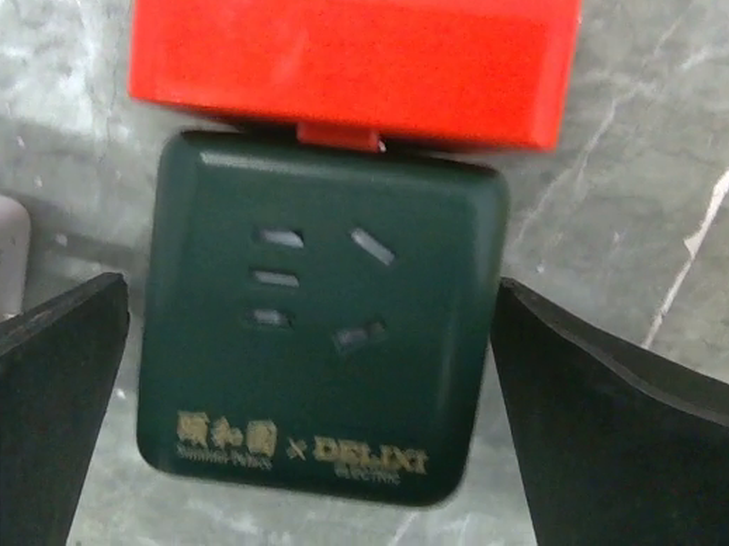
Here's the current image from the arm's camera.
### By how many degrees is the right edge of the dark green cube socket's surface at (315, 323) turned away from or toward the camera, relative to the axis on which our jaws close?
toward by 2 deg

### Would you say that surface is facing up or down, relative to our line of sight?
down

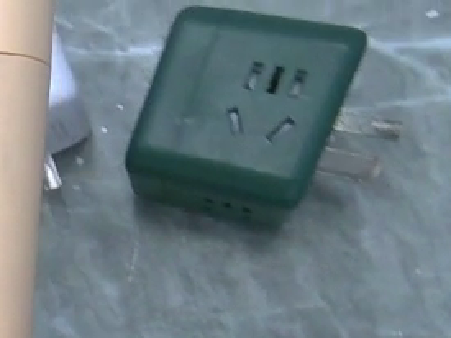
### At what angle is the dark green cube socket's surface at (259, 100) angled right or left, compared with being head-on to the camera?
right by 5 deg

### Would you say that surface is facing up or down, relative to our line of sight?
up

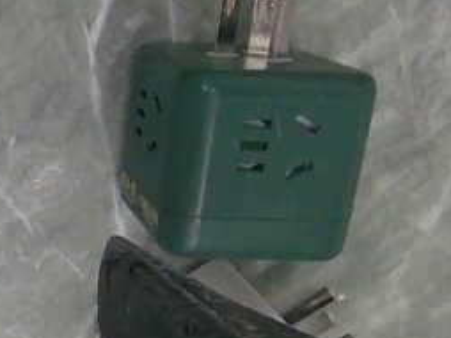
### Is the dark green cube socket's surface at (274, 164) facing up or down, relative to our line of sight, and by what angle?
down by 18 deg

